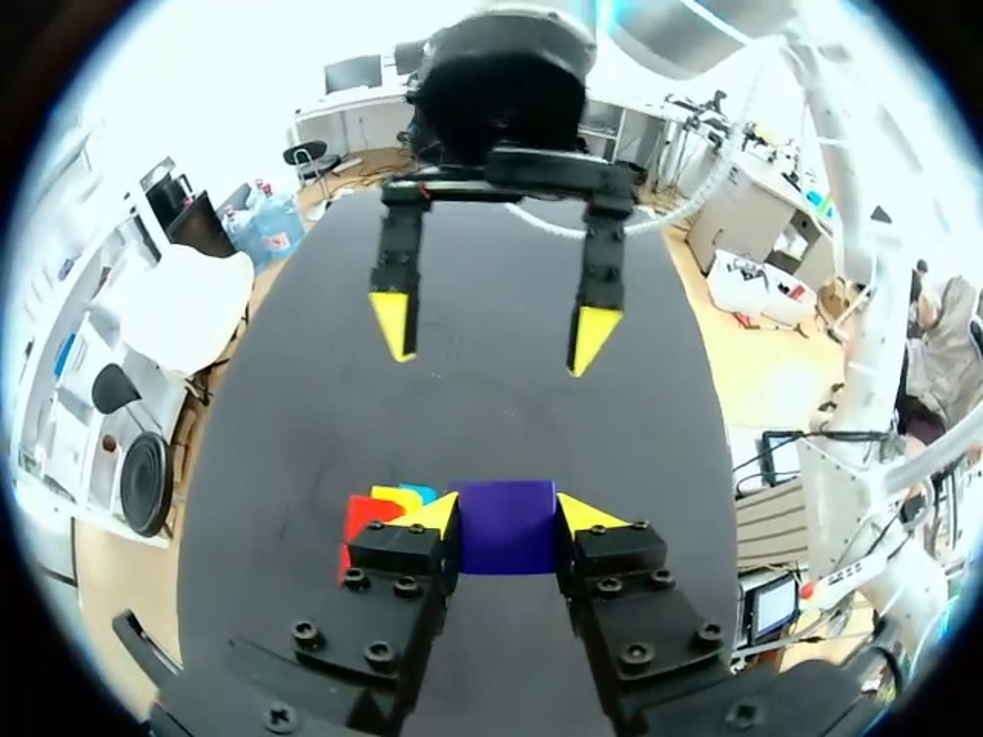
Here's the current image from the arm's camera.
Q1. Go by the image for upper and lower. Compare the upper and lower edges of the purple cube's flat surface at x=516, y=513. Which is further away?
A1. the upper edge

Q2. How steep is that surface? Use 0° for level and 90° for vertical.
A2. 17 deg

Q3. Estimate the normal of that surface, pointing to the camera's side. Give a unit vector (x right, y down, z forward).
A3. (-0.04, -0.74, -0.67)

